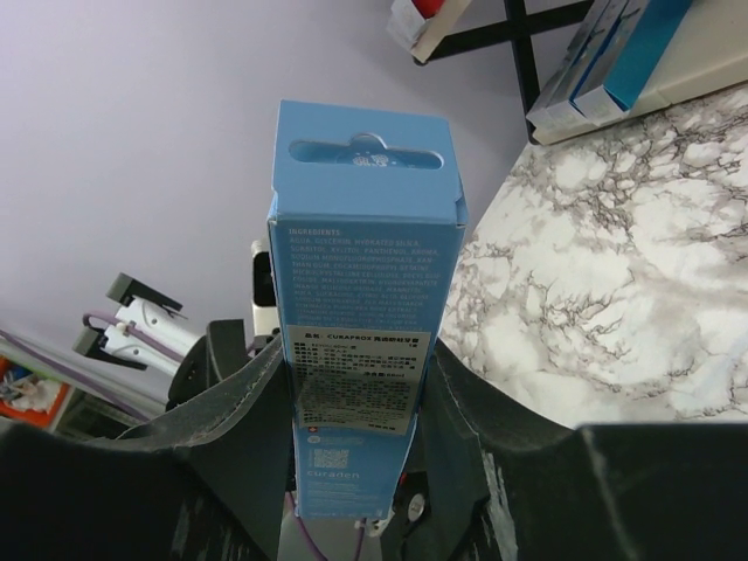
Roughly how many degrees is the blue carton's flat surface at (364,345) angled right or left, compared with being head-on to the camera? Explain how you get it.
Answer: Normal (right, down, forward): [0.00, 0.69, -0.73]
Result: 1 deg left
